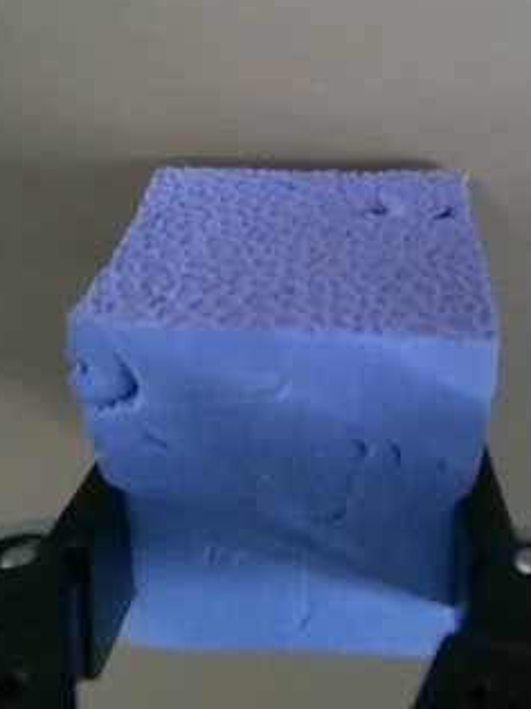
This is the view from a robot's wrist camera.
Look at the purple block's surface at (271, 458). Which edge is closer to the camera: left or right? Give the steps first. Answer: Normal (right, down, forward): (-0.11, 0.59, -0.80)
Result: The right edge
